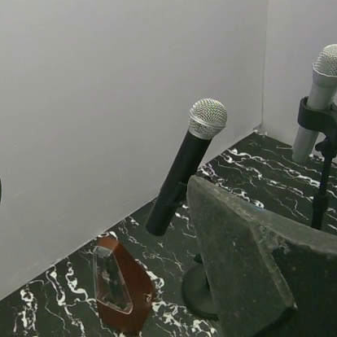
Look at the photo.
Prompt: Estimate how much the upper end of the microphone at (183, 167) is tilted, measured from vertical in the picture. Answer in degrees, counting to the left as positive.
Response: -25

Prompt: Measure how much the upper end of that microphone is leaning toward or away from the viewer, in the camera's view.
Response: toward by 28°

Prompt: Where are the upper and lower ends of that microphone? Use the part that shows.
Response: (215, 100) and (151, 234)

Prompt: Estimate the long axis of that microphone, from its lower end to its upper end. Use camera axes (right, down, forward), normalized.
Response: x=0.36, y=-0.81, z=-0.47

